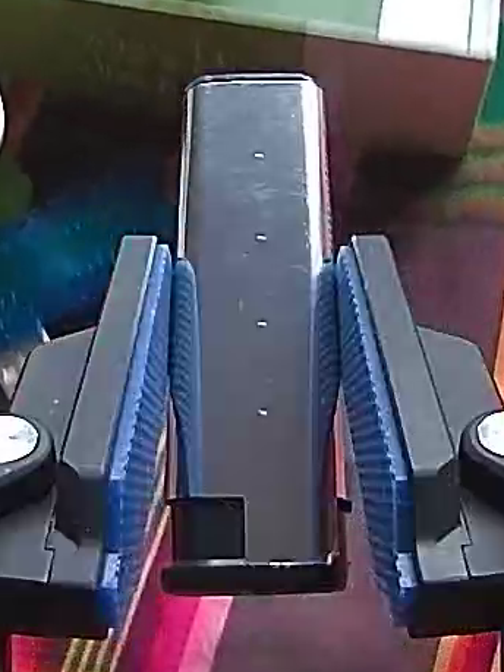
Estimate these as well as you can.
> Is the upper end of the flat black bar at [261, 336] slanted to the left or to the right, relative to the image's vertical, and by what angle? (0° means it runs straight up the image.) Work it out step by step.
Ends: upper [260, 75]; lower [260, 595]
Result: 0°
